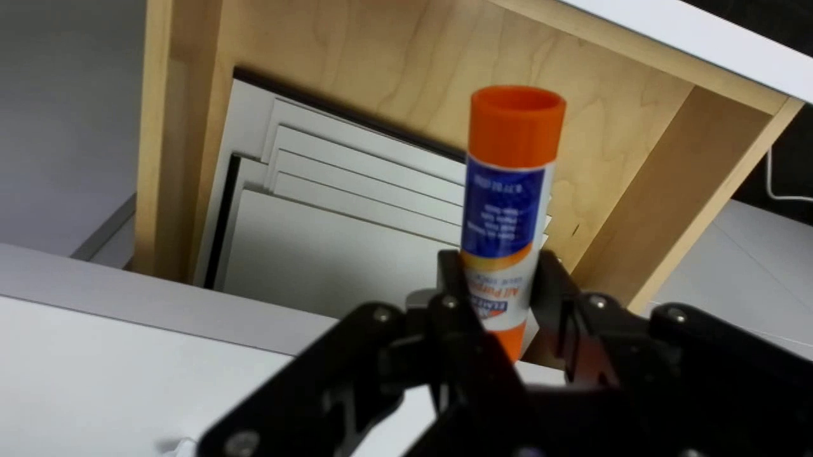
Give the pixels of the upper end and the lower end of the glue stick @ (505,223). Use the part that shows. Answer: (518,86) and (491,357)
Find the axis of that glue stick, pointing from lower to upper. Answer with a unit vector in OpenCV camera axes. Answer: [-0.02, -0.87, -0.50]
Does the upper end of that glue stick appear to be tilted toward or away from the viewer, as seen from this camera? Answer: Toward
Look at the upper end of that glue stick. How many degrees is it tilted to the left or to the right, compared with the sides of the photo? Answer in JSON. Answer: {"direction": "right", "degrees": 6}
